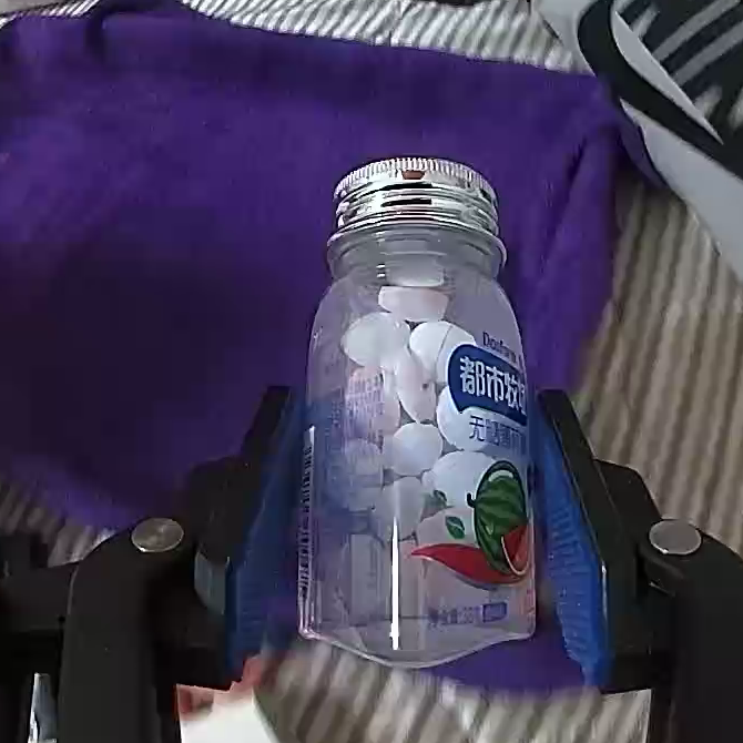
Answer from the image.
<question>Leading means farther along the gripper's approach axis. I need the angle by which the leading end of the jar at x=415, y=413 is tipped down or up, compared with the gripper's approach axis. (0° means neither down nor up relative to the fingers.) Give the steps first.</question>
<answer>Ends: upper x=416, y=159; lower x=414, y=666
Axis, lower to upper (right, down, forward): [0.03, -0.95, 0.32]
Fingers: [0.06, -0.45, 0.89]
Result: up by 45°</answer>
